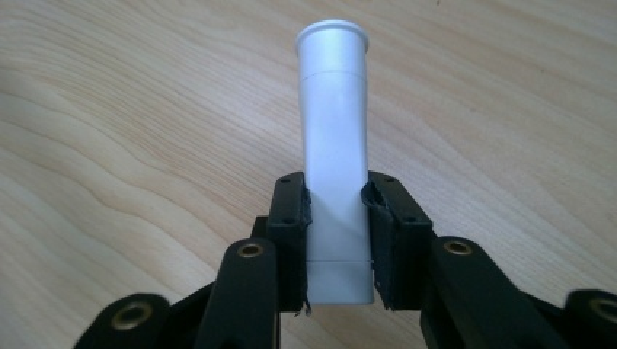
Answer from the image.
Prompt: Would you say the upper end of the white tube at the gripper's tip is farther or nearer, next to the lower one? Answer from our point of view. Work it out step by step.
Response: Ends: upper [332, 20]; lower [339, 304]
Axis, lower to upper (right, down, forward): [-0.01, -0.99, 0.13]
Result: farther

